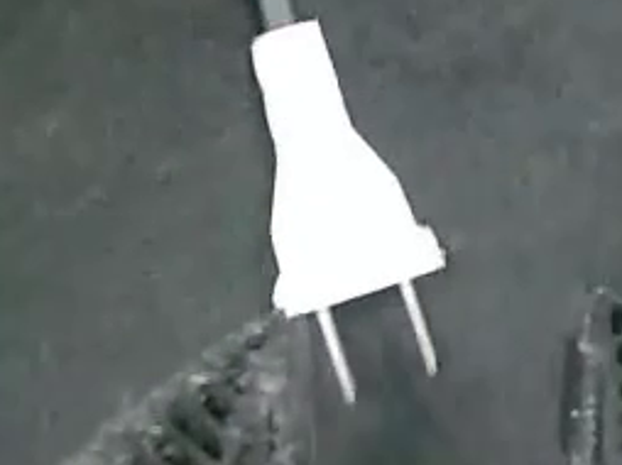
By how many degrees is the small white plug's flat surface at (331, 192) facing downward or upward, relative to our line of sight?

down by 5 degrees

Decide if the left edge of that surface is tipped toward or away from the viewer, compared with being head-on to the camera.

toward

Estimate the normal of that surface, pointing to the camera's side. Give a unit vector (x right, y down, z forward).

[0.12, 0.13, -0.98]

